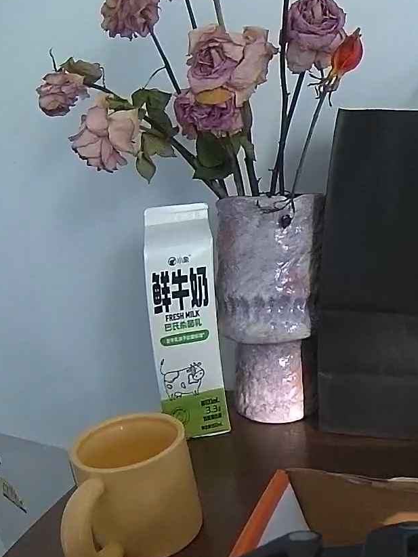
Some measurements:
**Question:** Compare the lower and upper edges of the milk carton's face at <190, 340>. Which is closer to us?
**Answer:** the upper edge

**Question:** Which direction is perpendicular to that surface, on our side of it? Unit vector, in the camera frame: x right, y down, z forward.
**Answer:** (0.13, 0.10, -0.99)

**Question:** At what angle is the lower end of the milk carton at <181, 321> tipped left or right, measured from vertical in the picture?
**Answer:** 6 degrees right

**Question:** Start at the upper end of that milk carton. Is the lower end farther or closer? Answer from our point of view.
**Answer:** farther

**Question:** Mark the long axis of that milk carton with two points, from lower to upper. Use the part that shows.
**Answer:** <200, 438> and <175, 204>

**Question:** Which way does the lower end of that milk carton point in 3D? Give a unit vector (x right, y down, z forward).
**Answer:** (0.10, 0.99, 0.10)

